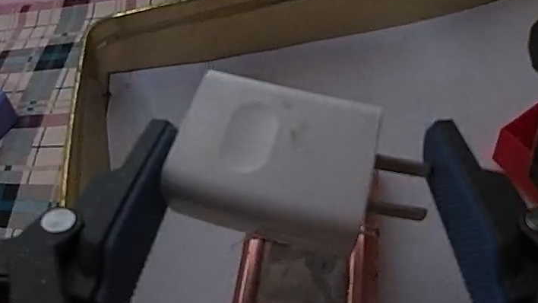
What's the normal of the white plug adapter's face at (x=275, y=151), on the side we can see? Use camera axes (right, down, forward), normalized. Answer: x=-0.01, y=-0.43, z=-0.90
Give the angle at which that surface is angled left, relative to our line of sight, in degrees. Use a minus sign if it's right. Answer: 0
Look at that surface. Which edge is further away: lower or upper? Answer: The upper edge
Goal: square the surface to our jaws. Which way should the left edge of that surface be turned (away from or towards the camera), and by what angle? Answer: Turn it away from the camera by 2 deg
